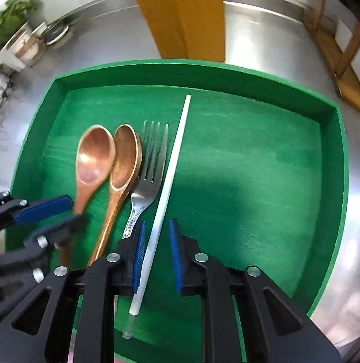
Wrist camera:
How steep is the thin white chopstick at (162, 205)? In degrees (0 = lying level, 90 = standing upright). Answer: 1 deg
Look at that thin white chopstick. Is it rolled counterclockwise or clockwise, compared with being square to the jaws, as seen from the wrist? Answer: clockwise
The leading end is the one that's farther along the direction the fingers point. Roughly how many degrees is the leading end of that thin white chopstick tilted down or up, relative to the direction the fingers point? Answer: 69 deg up
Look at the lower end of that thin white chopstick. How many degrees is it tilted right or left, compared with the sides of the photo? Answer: 14 deg left
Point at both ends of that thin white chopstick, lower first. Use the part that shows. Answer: (133, 315) and (188, 94)
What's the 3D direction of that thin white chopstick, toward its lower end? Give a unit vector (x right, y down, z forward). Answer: [-0.22, 0.96, -0.16]
